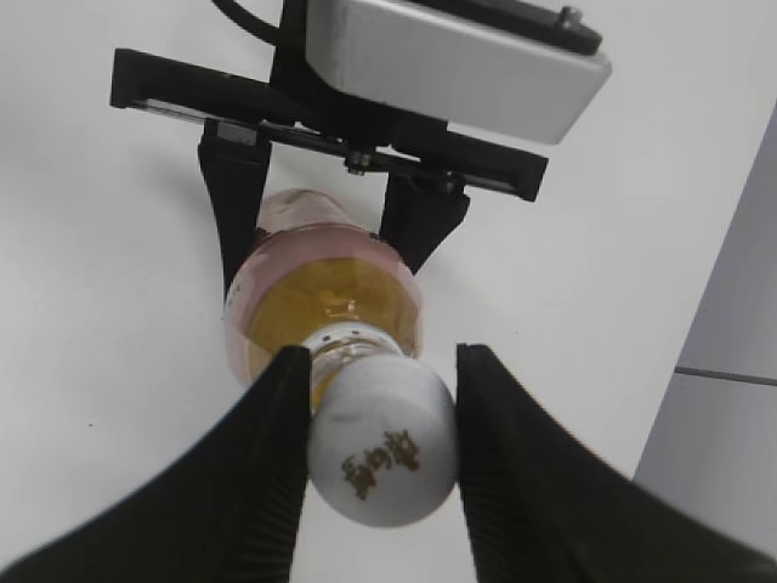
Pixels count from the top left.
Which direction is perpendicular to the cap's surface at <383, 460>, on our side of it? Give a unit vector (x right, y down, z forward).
[-0.07, 0.16, -0.99]
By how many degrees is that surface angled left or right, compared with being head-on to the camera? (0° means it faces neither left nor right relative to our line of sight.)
5 deg left.
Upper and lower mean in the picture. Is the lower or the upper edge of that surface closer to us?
The upper edge.
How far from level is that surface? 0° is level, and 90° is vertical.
38 deg.
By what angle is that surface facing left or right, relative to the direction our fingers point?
6 deg left.
